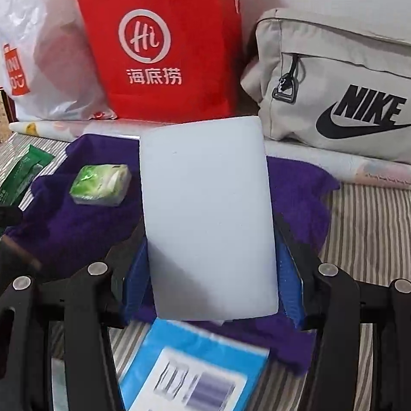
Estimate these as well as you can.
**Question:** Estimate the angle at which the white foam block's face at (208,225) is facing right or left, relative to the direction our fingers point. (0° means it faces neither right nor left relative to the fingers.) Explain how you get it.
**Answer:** Normal (right, down, forward): (-0.09, -0.02, -1.00)
Fingers: (0.03, -0.45, 0.89)
Result: left by 4 deg

